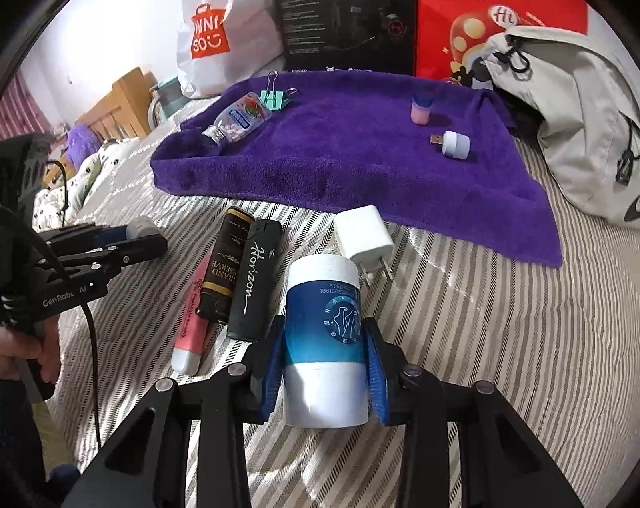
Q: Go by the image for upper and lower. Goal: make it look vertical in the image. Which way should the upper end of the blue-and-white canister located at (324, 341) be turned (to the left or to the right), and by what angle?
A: turn it to the right by 2 deg
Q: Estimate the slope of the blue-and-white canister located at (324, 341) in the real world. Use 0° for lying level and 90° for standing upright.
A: 4 deg
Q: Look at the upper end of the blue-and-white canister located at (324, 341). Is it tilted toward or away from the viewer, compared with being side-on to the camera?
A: away from the viewer
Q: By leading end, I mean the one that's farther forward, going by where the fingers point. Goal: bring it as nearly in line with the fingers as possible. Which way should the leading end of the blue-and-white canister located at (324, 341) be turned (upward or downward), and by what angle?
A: turn it downward by 48 deg
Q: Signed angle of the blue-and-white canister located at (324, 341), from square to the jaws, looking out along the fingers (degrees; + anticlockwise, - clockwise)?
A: 2
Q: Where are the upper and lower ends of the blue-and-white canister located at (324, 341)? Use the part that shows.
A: (322, 254) and (326, 428)
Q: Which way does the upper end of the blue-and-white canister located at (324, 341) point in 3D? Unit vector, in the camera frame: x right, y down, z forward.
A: x=-0.02, y=-0.88, z=0.47
